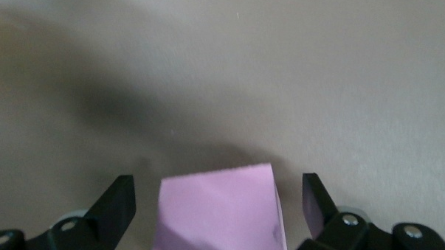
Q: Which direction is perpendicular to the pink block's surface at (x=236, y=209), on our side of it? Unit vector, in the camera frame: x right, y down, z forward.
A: (-0.14, -0.44, -0.89)
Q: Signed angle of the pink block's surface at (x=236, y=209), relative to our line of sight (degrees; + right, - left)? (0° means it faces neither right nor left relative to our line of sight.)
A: -5
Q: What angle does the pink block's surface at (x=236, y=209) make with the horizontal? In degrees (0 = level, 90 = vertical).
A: 26°
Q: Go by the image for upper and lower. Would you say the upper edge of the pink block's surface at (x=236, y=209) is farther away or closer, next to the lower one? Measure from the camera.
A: farther away
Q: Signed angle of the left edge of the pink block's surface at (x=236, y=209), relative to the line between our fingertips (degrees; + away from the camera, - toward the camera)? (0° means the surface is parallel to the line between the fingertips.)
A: 5
